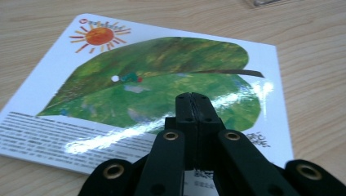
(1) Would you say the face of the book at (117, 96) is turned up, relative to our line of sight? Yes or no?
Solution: yes
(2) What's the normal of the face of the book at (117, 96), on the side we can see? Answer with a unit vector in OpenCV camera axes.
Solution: x=0.06, y=-0.50, z=-0.87
